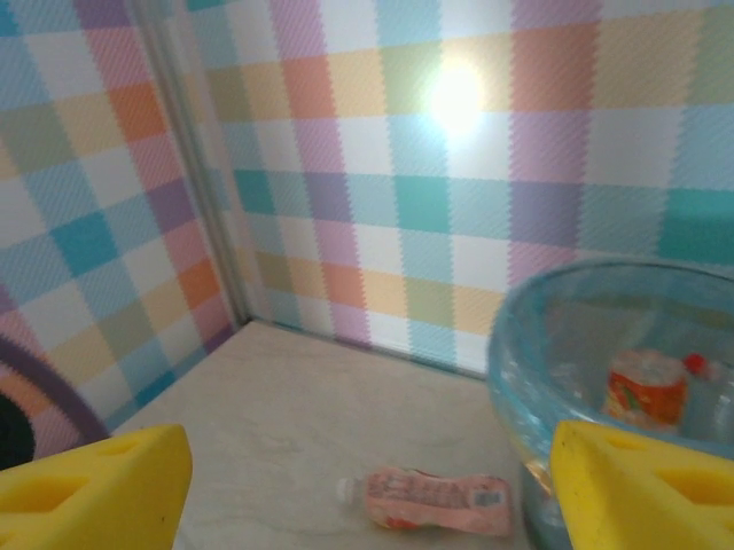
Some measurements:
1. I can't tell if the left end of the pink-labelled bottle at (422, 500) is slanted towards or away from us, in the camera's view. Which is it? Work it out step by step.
Ends: left (337, 494); right (512, 507)
Axis, right to left (right, down, forward): x=-0.97, y=0.05, z=0.25
Result: Away.
